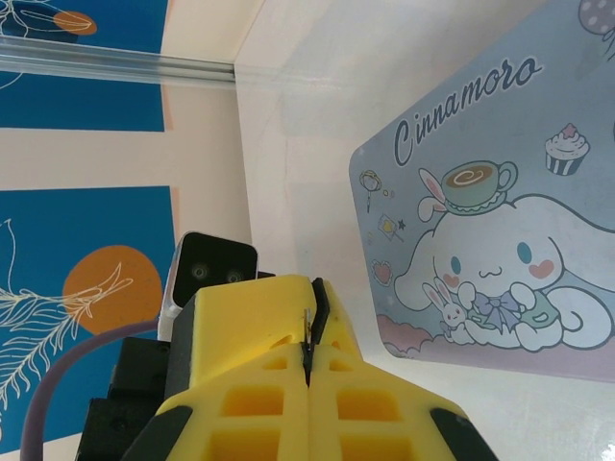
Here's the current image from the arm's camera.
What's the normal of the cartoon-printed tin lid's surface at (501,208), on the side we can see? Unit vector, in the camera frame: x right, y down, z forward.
[-0.89, 0.09, -0.44]
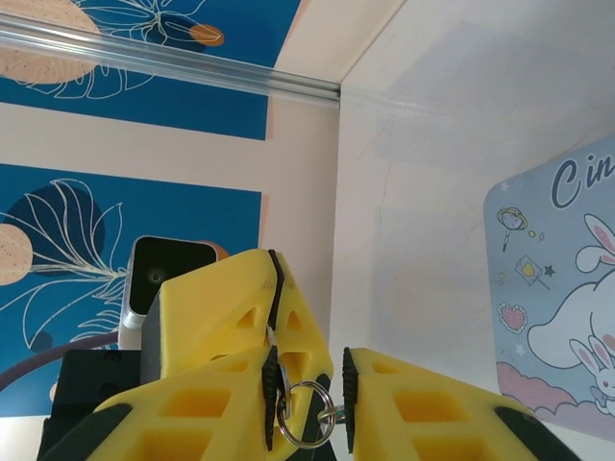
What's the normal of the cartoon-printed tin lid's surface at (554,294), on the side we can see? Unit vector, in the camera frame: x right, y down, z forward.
[-0.96, -0.08, -0.28]
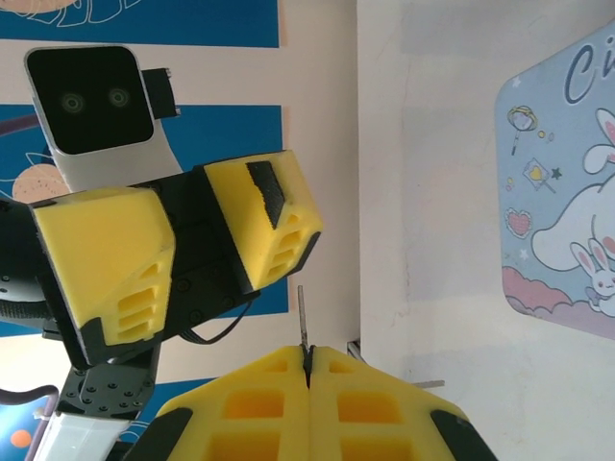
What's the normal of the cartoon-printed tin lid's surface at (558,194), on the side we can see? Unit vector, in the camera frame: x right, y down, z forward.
[-0.98, 0.06, -0.19]
